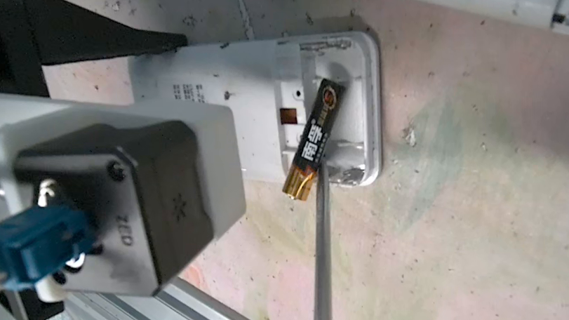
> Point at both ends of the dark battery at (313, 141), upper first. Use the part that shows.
(334, 82) and (294, 198)
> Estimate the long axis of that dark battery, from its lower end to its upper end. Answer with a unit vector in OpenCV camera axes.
[0.33, -0.92, -0.24]
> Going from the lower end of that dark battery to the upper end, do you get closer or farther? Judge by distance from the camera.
Closer
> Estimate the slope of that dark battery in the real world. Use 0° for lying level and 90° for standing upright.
13 degrees
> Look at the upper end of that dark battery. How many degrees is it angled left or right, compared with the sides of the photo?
19 degrees right
